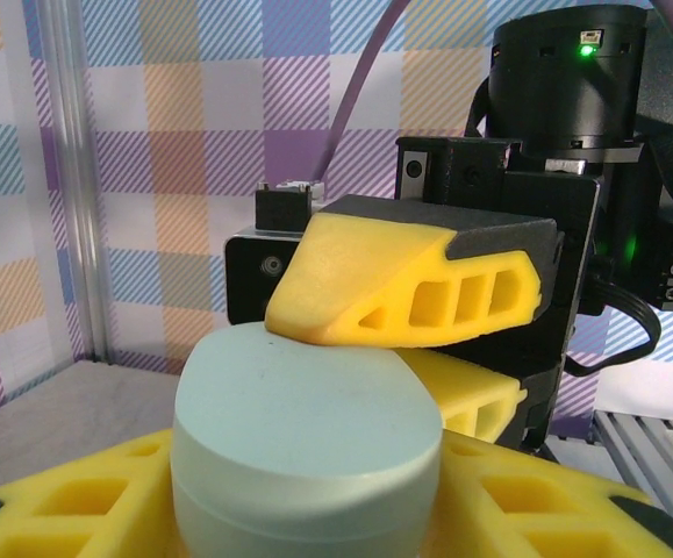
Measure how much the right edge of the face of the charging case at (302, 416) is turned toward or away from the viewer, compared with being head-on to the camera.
8° away from the viewer
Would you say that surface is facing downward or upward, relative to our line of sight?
Upward
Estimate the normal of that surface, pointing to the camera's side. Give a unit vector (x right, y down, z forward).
(0.11, -0.93, -0.35)
